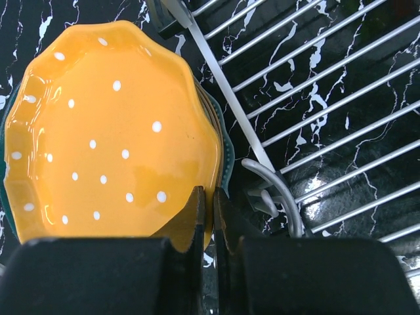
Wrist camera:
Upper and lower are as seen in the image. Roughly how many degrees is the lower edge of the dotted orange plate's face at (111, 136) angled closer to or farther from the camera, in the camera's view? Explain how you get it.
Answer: Normal (right, down, forward): [-0.39, 0.08, -0.92]
Result: 2 degrees farther
